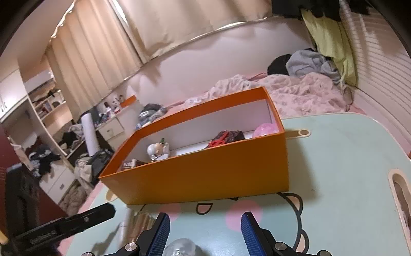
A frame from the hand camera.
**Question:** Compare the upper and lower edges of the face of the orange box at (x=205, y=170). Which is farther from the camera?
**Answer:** the lower edge

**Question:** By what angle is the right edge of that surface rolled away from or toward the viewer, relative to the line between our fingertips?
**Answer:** 11 degrees toward the viewer

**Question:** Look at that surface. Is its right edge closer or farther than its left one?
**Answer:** closer

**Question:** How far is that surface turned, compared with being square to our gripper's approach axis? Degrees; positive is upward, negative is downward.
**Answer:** -34

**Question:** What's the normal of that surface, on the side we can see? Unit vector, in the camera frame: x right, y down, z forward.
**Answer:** (-0.19, 0.51, -0.84)

